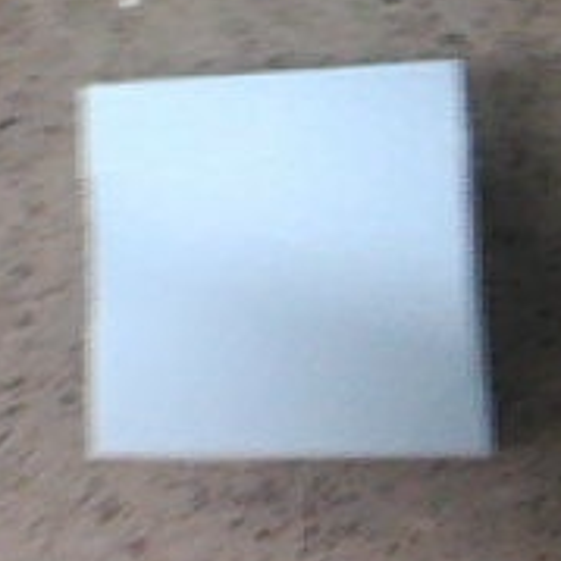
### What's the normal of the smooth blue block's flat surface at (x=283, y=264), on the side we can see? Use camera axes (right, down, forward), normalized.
(-0.15, -0.11, -0.98)

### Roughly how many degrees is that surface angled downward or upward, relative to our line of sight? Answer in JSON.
{"direction": "up", "degrees": 7}

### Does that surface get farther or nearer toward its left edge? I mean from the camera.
Farther

